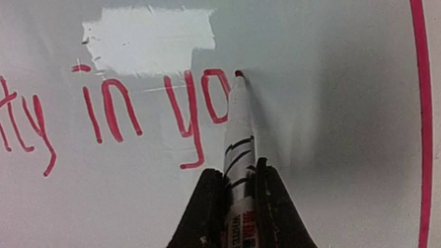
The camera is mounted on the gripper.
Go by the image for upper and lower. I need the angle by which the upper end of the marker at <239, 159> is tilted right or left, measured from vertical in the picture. left by 1°
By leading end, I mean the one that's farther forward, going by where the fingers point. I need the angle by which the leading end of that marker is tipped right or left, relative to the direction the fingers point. 0°
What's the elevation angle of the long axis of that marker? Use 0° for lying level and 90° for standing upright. 27°
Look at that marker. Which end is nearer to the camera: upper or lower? lower
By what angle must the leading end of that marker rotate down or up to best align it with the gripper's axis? turn it up by 13°
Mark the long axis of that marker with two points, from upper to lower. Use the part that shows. <238, 70> and <240, 247>
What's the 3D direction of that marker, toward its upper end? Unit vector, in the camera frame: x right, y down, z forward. x=0.04, y=-0.54, z=0.84
